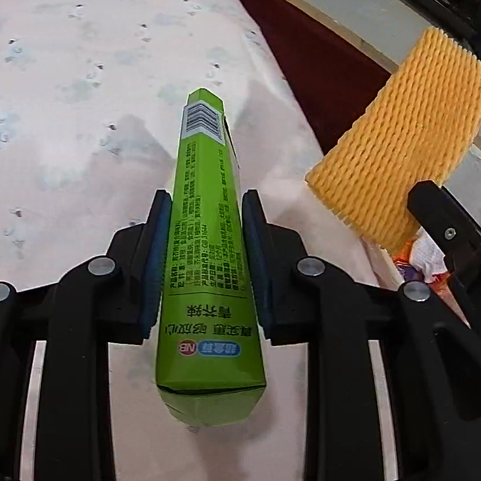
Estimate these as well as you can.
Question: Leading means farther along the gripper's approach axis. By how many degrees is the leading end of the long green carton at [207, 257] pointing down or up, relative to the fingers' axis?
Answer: 13 degrees up

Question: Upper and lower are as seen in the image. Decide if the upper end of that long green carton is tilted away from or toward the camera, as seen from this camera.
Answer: Away

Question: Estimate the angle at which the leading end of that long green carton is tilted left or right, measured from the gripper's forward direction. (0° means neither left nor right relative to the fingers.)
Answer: 0 degrees

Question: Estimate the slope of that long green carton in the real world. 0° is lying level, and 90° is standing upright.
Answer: 22 degrees

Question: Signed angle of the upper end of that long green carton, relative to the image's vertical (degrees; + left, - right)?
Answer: 0

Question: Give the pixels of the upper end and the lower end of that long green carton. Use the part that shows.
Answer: [206, 88] and [207, 422]

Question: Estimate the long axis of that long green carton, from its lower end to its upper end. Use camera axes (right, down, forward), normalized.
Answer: [-0.08, -0.76, 0.64]

